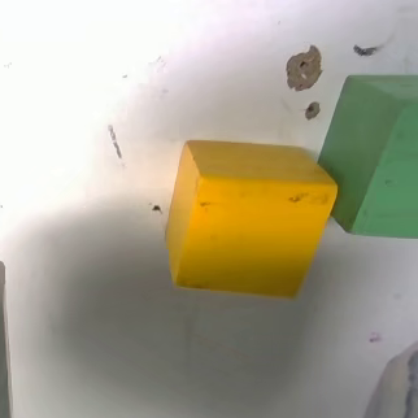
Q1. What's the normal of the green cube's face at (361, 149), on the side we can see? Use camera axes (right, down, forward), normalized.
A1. [-0.97, -0.11, -0.23]

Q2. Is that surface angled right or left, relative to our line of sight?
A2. Left.

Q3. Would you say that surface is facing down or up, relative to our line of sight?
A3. Up.

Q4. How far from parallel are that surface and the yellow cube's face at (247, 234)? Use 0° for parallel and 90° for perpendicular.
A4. 89°.

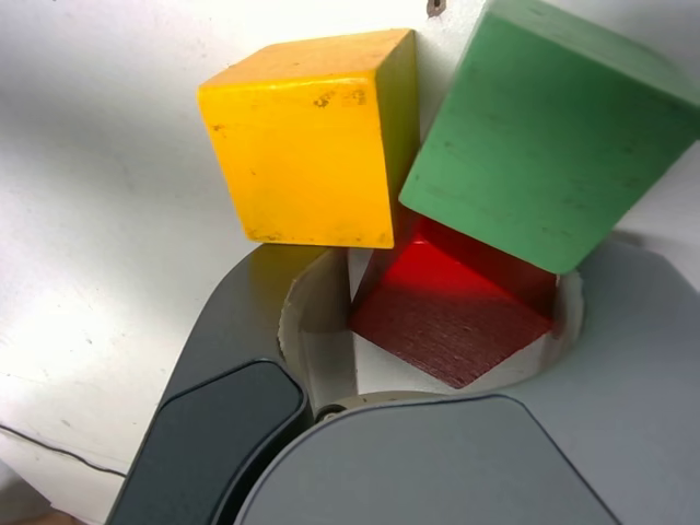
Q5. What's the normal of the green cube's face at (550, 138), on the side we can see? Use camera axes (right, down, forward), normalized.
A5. [-0.34, 0.60, -0.73]

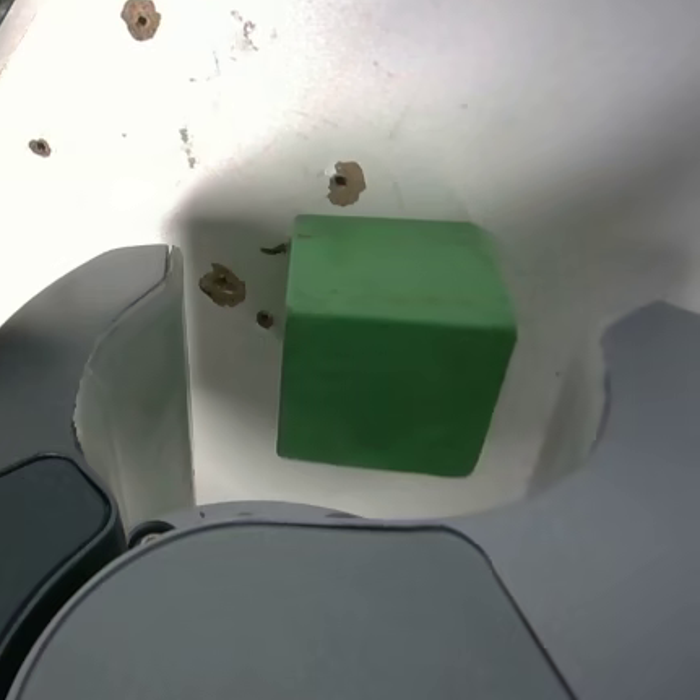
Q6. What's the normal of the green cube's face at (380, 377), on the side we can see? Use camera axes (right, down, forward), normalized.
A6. [0.07, 0.54, -0.84]

